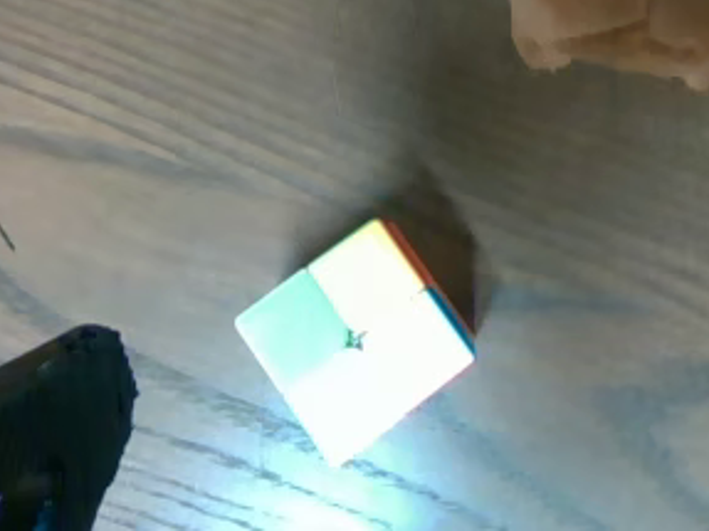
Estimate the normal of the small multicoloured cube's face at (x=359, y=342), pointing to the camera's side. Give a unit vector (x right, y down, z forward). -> (-0.14, 0.01, -0.99)
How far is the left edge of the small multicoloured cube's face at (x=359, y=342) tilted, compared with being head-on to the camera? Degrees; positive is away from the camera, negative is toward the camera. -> 8
